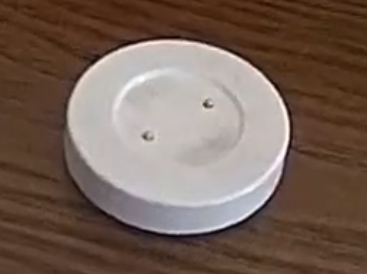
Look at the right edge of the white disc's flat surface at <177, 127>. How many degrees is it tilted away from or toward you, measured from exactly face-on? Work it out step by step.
Normal (right, down, forward): [0.09, -0.63, -0.77]
Result: Away by 7°

